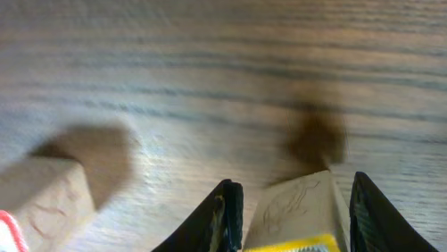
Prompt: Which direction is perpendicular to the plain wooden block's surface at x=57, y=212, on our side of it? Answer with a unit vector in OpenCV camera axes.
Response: [0.95, 0.04, -0.32]

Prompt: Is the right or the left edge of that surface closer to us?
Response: The left edge

